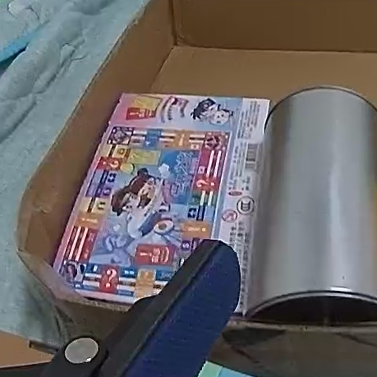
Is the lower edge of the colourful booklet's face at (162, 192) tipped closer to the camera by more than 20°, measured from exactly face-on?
Yes

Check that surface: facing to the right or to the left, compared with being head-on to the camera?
To the left

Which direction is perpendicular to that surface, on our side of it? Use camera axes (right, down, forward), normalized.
(-0.15, -0.67, -0.73)

